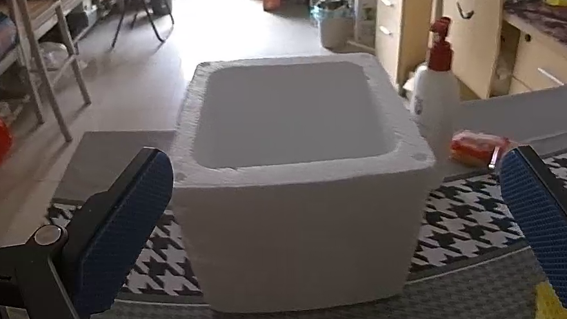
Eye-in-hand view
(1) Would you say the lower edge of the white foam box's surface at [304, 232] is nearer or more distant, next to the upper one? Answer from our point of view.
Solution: More distant
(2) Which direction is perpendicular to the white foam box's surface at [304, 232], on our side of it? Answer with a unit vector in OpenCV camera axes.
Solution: [0.07, 0.63, -0.77]
